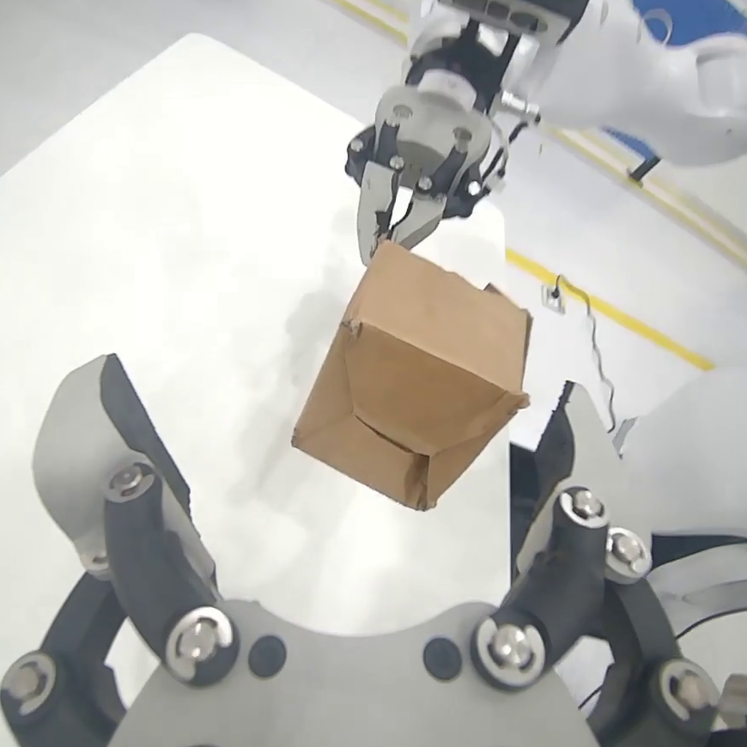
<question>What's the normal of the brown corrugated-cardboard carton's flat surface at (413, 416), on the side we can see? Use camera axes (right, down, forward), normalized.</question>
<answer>[-0.26, 0.61, -0.75]</answer>
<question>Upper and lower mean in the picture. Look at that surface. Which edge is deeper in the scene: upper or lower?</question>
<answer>lower</answer>
